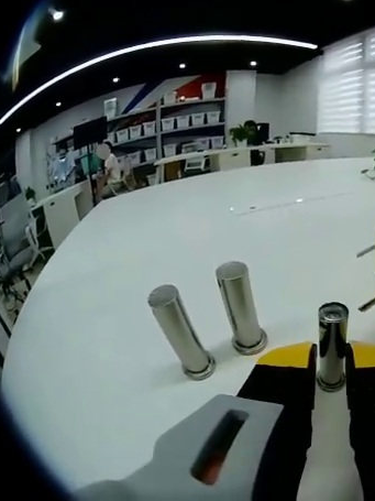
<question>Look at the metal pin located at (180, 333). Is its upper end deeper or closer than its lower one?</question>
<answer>closer</answer>
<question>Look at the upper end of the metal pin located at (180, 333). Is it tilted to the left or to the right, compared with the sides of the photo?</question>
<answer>to the left</answer>
